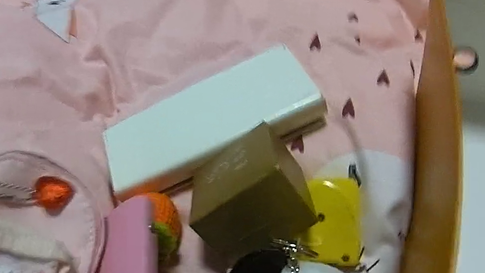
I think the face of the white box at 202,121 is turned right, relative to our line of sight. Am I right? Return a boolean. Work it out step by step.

Normal (right, down, forward): [-0.23, -0.53, -0.81]
Result: False

